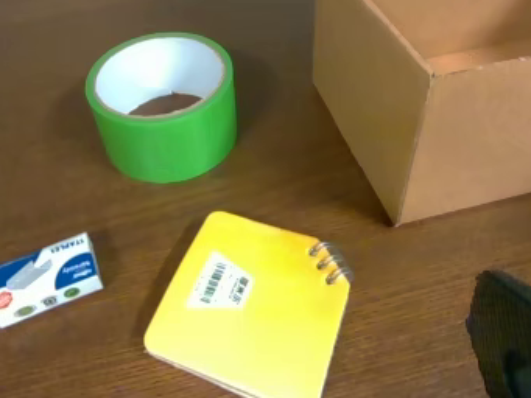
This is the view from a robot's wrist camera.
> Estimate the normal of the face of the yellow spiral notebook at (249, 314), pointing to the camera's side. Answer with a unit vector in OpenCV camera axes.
[-0.05, -0.59, -0.81]
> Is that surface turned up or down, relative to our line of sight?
Up
